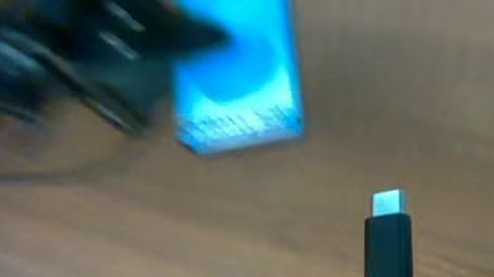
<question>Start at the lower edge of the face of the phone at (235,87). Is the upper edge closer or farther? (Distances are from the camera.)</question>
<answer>farther</answer>
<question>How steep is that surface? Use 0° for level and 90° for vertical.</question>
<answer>10°</answer>
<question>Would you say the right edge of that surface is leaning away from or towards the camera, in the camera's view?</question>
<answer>towards</answer>
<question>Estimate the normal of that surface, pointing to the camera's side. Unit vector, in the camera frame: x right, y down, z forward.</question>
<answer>(-0.35, -0.38, -0.86)</answer>
